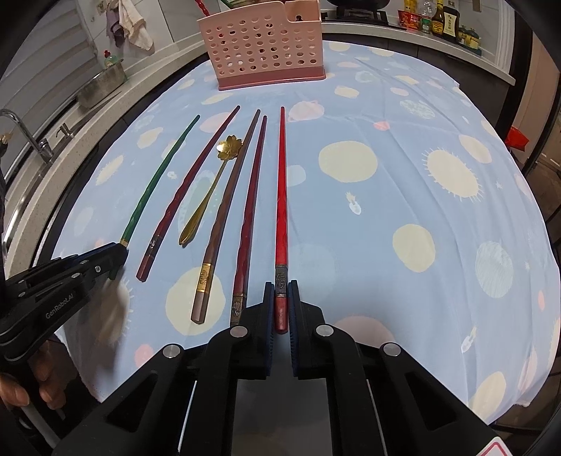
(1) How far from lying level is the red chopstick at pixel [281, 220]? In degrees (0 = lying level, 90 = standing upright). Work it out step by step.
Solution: Ends: upper [282, 106]; lower [280, 333]
Axis, lower to upper (right, down, forward): [0.01, -0.85, 0.53]
Up: [-0.15, -0.51, -0.84]
Result: 1°
